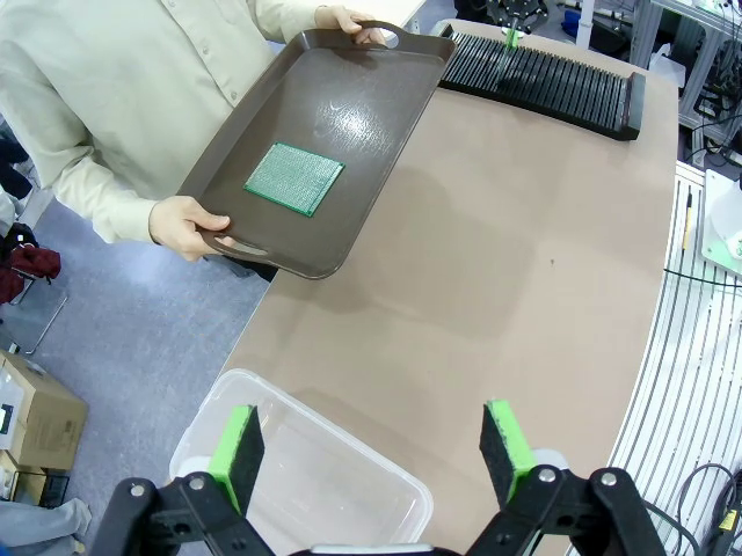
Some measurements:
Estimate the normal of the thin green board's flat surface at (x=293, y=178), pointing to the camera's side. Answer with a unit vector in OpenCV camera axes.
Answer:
[-0.25, -0.36, -0.90]
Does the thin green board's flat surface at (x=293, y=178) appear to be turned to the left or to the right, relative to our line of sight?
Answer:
to the left
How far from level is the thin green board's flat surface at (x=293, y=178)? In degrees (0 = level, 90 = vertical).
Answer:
3 degrees
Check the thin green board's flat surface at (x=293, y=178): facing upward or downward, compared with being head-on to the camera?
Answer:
upward
